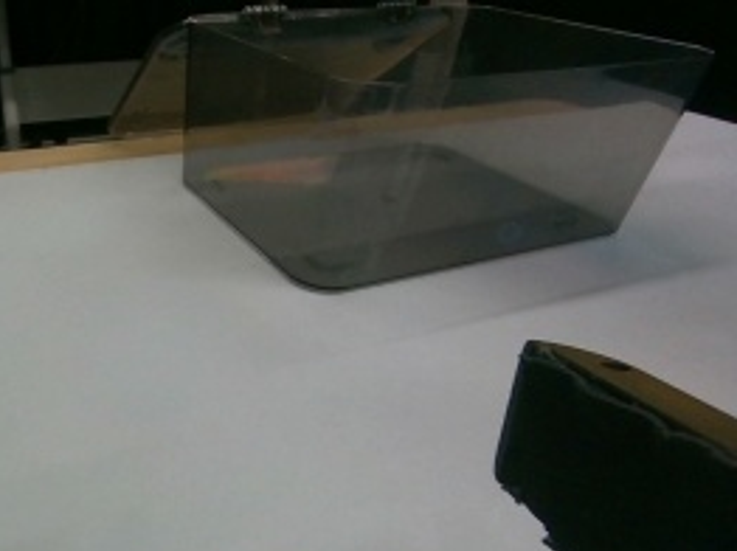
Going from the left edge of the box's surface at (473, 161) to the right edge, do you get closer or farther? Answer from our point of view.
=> farther
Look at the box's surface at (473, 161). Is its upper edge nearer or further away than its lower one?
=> nearer
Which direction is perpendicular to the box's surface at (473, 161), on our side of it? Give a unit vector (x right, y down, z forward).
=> (0.59, 0.51, -0.63)
